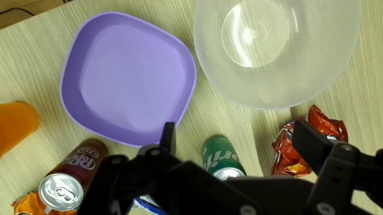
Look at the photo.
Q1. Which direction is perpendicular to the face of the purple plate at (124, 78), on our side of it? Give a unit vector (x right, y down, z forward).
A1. x=0.04, y=0.24, z=-0.97

